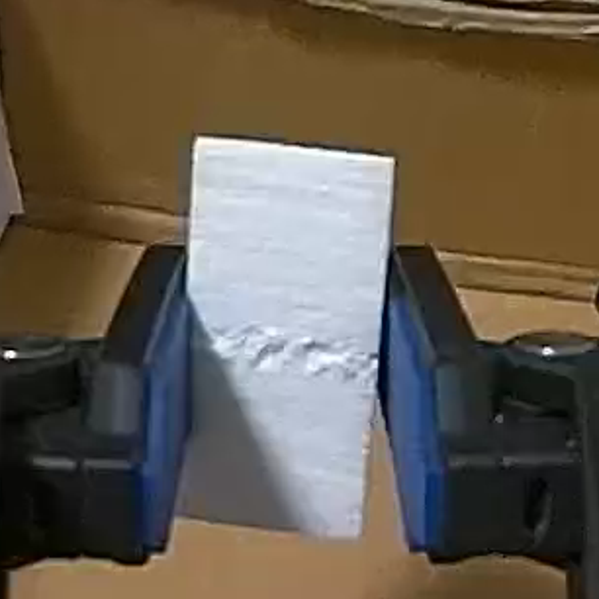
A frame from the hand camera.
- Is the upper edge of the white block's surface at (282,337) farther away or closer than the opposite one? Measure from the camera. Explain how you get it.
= Normal (right, down, forward): (-0.10, 0.17, -0.98)
Result: closer
